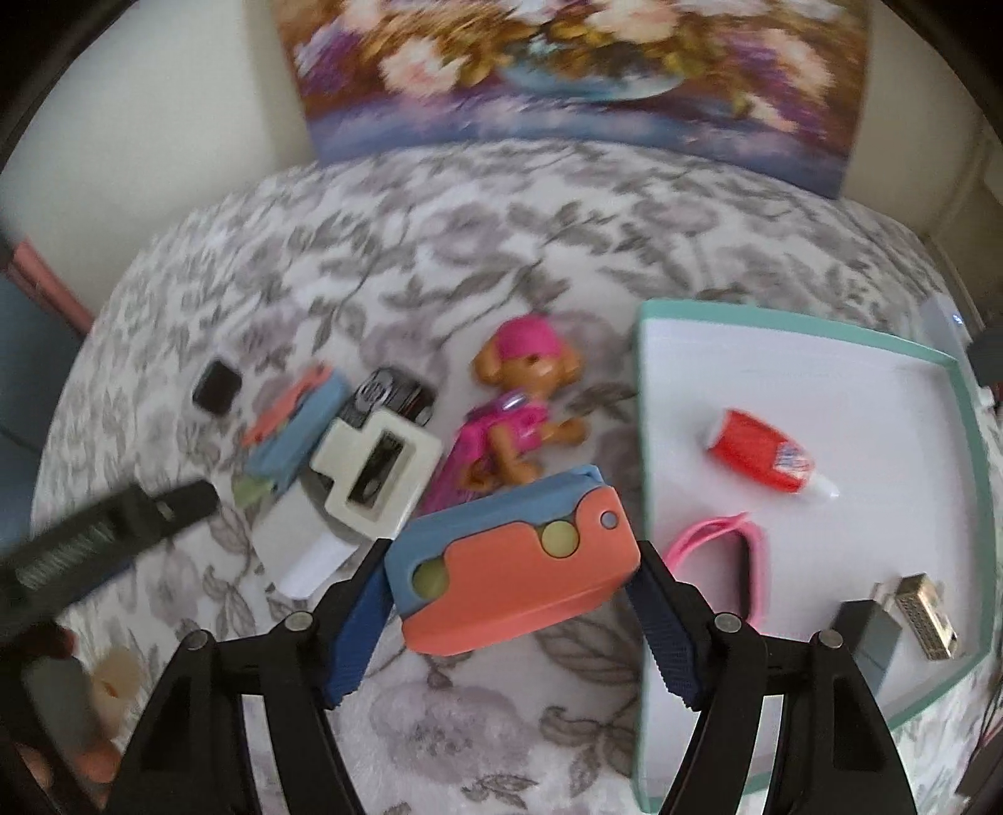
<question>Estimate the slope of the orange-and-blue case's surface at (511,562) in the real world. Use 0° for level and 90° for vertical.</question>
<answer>4°.</answer>
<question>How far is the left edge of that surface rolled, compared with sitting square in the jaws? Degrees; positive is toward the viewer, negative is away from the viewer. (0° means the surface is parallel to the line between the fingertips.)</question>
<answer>-3</answer>
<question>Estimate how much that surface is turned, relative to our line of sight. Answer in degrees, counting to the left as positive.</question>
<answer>2</answer>
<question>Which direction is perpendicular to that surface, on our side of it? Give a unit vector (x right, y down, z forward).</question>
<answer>[-0.06, -0.47, -0.88]</answer>
